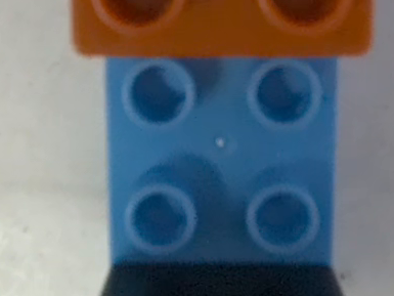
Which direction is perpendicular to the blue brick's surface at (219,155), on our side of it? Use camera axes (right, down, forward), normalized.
(-0.01, 0.38, -0.92)
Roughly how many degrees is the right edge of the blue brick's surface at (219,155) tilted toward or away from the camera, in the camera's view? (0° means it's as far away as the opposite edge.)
1° away
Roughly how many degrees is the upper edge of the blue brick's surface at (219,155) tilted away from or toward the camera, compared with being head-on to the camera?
23° toward
